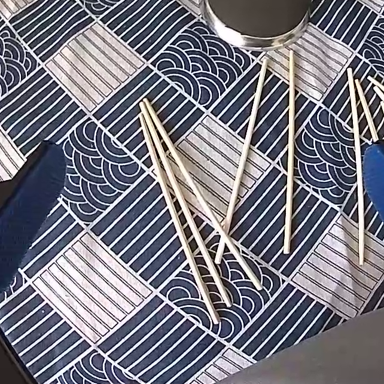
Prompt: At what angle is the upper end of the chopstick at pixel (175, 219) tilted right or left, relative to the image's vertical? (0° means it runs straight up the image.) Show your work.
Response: Ends: upper (140, 112); lower (217, 323)
Result: Left by 20°.

